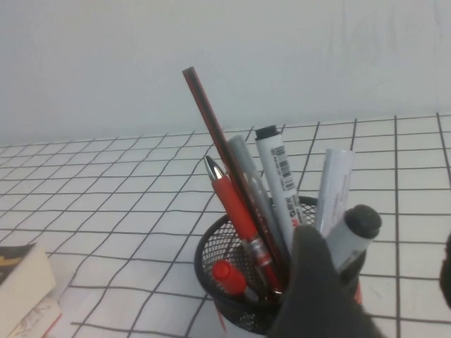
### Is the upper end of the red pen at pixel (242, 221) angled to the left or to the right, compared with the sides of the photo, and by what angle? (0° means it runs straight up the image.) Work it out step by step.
Ends: upper (206, 156); lower (281, 291)
Result: 29° left

